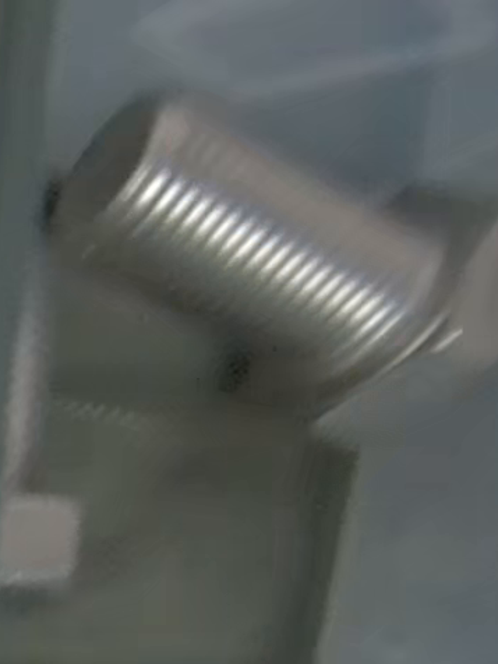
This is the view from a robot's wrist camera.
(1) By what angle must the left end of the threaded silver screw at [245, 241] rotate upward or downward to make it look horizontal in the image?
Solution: turn it 29° down
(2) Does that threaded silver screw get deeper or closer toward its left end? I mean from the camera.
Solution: closer
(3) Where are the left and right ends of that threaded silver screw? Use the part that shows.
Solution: [84, 150] and [421, 340]
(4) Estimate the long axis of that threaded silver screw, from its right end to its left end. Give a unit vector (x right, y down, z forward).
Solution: x=-0.73, y=-0.53, z=-0.43
